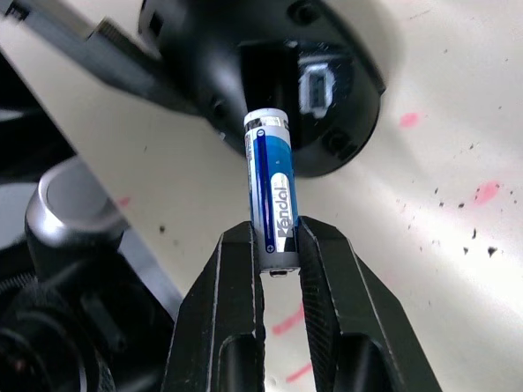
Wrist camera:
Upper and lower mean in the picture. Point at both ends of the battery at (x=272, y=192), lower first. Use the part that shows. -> (x=281, y=275) and (x=264, y=108)
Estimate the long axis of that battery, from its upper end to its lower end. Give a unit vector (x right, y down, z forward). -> x=0.09, y=0.94, z=-0.32
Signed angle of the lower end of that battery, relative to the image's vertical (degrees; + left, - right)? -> -6
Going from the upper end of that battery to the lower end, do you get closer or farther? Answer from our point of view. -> Closer.
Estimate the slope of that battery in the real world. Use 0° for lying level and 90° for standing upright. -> 21 deg.
